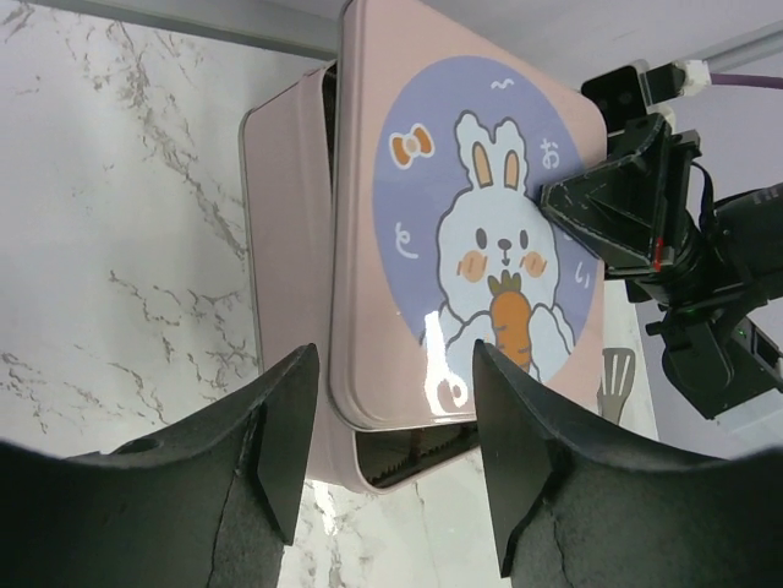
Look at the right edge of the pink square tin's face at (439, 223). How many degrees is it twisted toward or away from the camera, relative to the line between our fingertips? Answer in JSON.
{"direction": "away", "degrees": 39}

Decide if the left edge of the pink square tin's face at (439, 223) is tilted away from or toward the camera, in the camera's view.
Toward.

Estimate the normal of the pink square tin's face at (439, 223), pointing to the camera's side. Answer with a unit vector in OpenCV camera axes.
[0.61, -0.05, -0.79]

